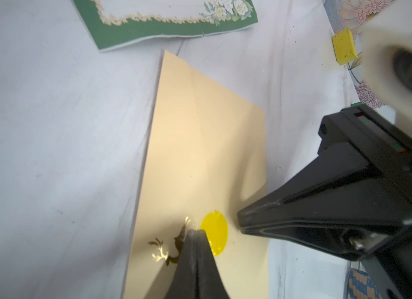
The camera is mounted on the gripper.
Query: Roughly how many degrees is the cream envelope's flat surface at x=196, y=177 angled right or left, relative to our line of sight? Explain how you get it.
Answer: Normal (right, down, forward): [0.62, -0.15, -0.77]
Result: right by 35 deg
